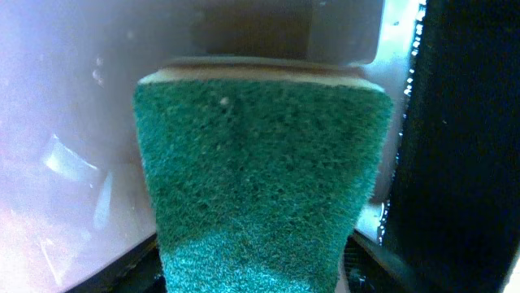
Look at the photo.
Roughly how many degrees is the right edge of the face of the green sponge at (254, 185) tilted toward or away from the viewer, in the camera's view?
1° away from the viewer
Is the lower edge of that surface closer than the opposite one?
No
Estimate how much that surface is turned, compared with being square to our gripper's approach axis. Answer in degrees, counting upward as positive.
2
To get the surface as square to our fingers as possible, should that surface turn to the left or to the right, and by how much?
Turn it 2° to the left
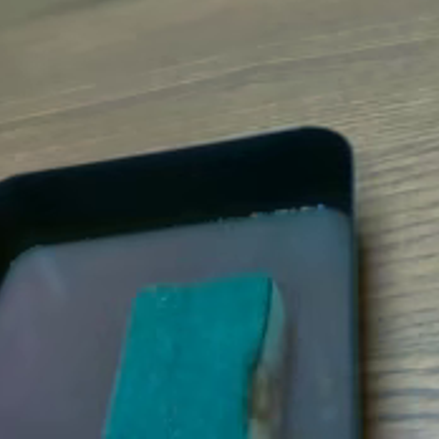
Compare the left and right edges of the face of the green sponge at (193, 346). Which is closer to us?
The right edge
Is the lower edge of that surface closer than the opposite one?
Yes
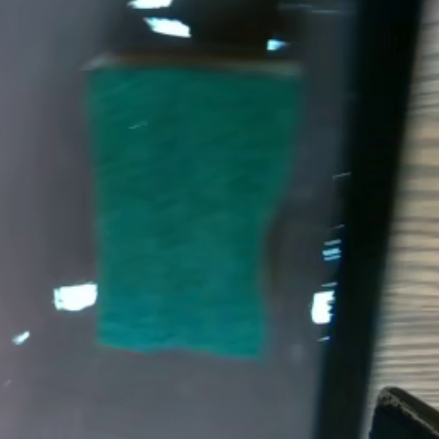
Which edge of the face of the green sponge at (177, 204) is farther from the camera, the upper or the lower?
The lower edge
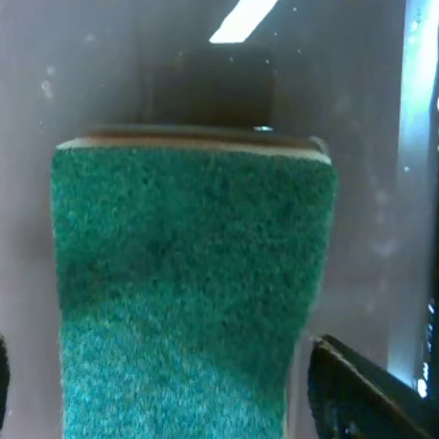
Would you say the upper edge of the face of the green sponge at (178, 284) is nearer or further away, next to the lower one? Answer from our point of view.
Nearer
